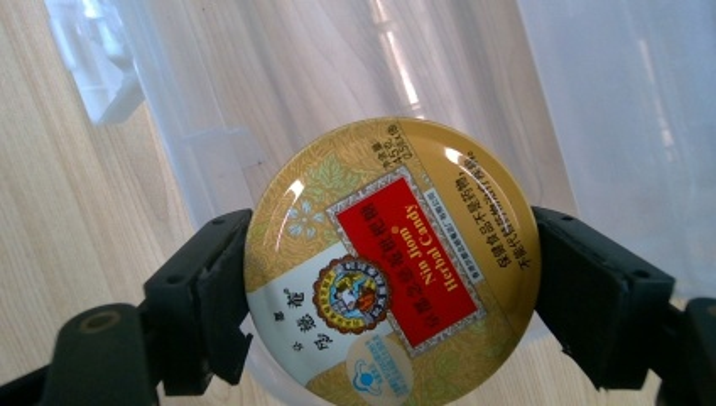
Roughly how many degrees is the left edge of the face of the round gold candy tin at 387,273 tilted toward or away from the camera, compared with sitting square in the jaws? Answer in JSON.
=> {"direction": "toward", "degrees": 1}
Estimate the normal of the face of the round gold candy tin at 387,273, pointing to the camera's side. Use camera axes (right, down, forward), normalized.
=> x=0.03, y=0.05, z=-1.00
